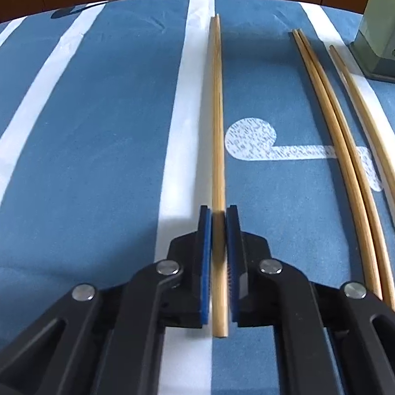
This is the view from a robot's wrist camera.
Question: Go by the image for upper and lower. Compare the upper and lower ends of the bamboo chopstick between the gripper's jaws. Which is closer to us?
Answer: Lower.

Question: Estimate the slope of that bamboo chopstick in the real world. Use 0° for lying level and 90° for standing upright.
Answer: 1°.

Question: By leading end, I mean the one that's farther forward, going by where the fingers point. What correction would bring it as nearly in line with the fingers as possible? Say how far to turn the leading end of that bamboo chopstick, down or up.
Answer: Turn it 38° down.

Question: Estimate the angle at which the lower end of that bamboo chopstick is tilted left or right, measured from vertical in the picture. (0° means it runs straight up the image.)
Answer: 1° right.

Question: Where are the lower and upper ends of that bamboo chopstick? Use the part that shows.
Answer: x=220, y=337 and x=216, y=15

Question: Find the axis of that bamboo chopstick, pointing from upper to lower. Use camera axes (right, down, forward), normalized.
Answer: [-0.03, 0.90, -0.44]

